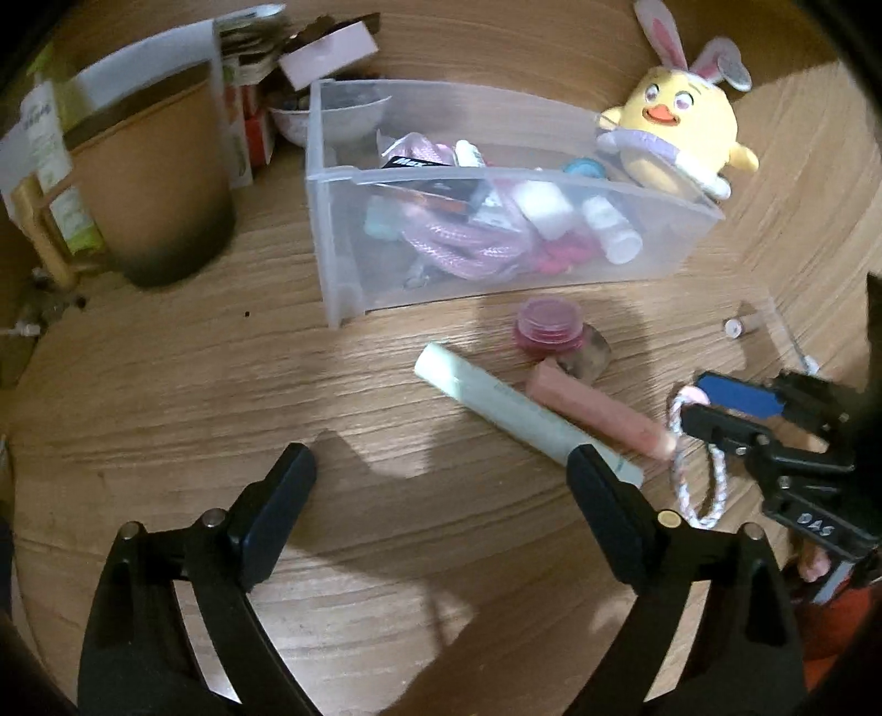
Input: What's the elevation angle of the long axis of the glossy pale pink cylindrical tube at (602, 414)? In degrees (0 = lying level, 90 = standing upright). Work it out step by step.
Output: Ends: right (674, 452); left (529, 377)
Axis, left to right (right, down, forward): (0.89, 0.44, -0.09)
Up: (0.14, -0.53, -0.84)
Result: 2 deg
